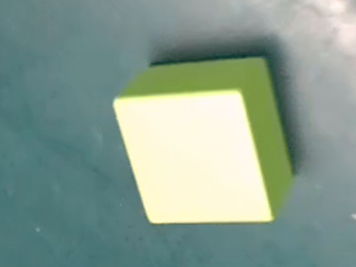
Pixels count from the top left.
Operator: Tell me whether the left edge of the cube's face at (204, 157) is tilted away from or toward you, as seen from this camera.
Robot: Away from me
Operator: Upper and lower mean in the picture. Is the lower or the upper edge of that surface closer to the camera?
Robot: The upper edge
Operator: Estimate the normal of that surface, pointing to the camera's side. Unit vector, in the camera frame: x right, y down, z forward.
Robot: [-0.41, 0.50, -0.76]
